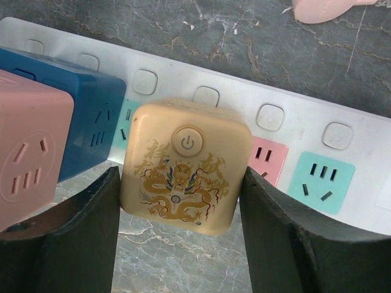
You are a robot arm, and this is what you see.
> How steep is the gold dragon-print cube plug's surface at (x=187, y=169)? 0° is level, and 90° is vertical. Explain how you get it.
Normal (right, down, forward): [-0.02, 0.19, -0.98]
Up: [-0.12, 0.18, -0.98]
Result: 6°
